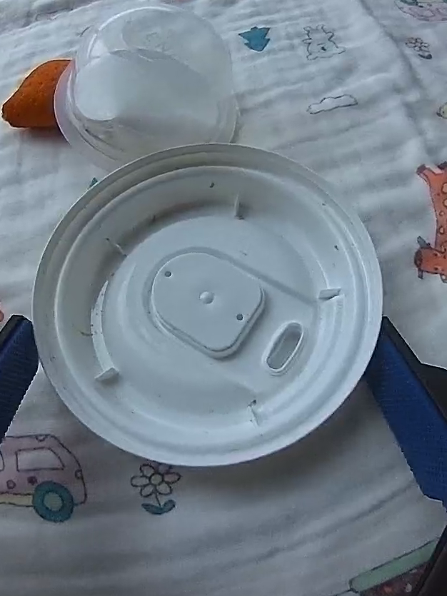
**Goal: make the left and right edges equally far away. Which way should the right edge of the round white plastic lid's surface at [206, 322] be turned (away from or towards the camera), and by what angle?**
turn it away from the camera by 4°

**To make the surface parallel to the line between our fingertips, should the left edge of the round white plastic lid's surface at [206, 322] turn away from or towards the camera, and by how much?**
turn it towards the camera by 4°

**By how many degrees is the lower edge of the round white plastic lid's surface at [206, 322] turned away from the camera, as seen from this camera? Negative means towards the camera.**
-16

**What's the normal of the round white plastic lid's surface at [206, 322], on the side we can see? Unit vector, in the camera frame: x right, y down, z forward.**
[-0.03, -0.32, -0.95]

